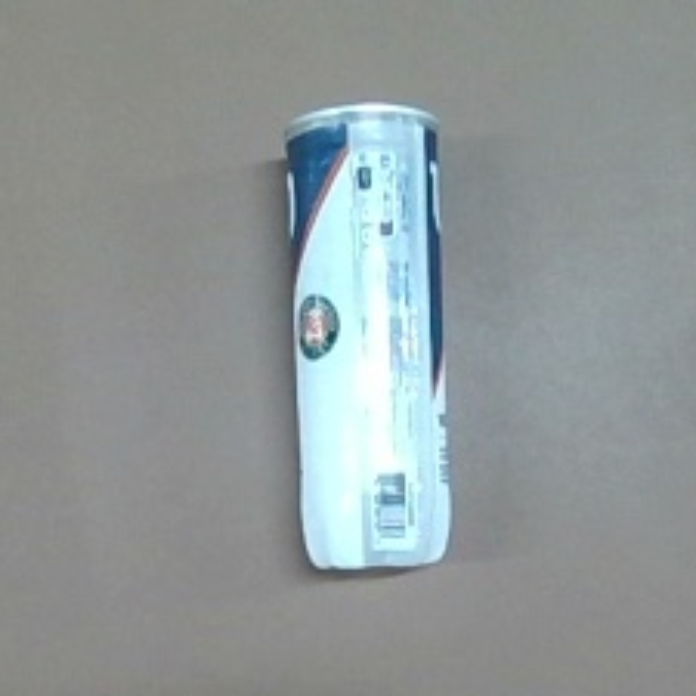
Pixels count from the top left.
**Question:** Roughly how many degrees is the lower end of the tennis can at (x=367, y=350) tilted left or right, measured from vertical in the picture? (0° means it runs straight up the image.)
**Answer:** right by 3 degrees

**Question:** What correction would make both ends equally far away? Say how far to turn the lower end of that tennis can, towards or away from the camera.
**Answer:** turn it away from the camera by 5 degrees

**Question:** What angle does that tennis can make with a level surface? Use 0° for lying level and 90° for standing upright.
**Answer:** 1 degree

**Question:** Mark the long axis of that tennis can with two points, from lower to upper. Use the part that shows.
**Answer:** (x=380, y=567) and (x=352, y=108)

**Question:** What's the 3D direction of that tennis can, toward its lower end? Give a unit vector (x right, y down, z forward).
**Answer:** [0.06, 0.99, -0.09]

